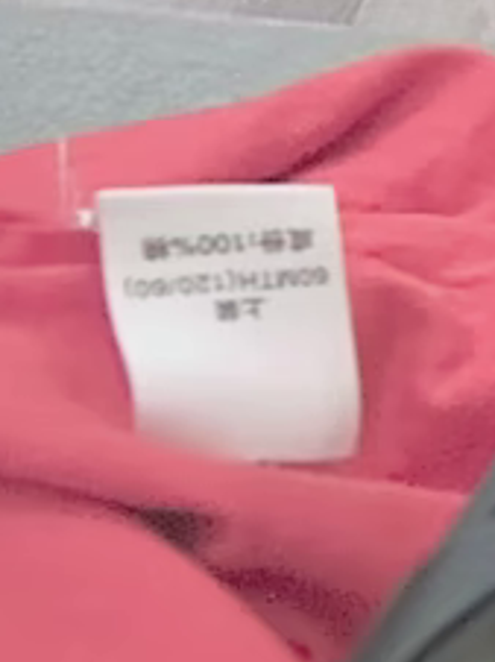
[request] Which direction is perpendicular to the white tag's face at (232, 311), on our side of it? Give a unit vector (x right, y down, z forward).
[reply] [0.11, -0.24, -0.96]
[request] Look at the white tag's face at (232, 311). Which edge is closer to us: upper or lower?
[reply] lower
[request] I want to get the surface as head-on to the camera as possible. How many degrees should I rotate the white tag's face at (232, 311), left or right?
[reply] turn it 6° left
